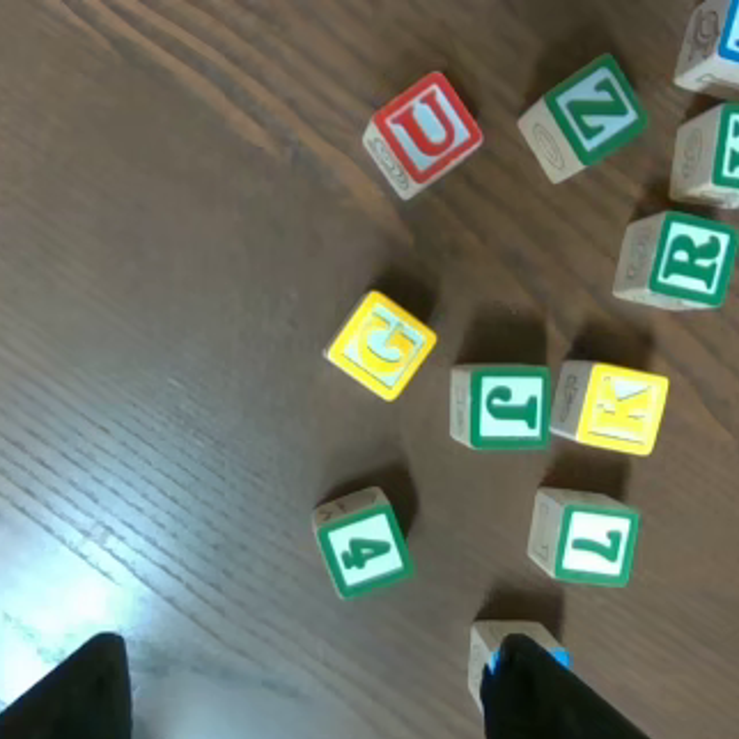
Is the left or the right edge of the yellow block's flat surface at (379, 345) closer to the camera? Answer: left
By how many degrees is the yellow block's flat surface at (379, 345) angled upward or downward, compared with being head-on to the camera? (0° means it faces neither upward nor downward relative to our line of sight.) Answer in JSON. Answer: {"direction": "down", "degrees": 2}
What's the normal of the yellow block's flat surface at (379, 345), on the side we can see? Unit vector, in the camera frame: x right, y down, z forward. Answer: x=0.13, y=0.06, z=-0.99
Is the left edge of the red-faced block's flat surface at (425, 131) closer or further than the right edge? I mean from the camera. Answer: closer
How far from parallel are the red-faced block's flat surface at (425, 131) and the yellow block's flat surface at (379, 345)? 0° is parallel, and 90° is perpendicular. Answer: 1°
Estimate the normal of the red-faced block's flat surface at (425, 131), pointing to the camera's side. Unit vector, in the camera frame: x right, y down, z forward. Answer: x=0.14, y=0.07, z=-0.99
